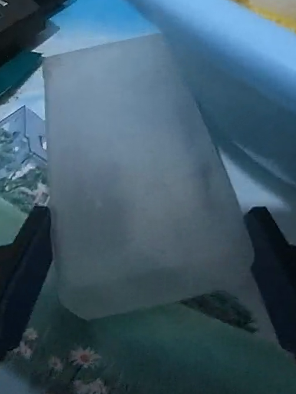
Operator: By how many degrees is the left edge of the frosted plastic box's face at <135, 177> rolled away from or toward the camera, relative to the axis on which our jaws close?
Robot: Away by 5°
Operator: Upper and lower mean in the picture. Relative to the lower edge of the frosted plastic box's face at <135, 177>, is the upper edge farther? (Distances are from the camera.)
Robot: Yep
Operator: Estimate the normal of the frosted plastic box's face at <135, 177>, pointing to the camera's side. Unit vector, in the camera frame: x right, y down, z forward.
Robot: (-0.09, -0.46, -0.88)
